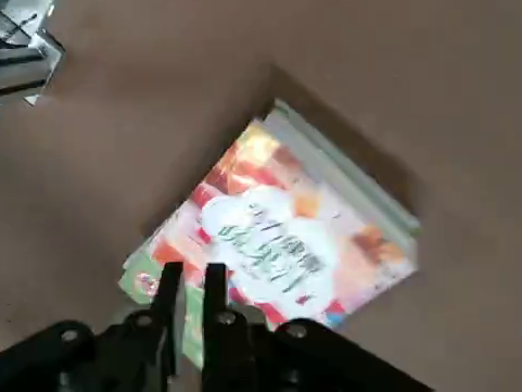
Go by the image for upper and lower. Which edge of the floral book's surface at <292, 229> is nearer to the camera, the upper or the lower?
upper

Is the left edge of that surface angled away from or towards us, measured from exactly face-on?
away

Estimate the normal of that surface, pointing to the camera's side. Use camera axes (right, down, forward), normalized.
(-0.25, 0.36, -0.90)

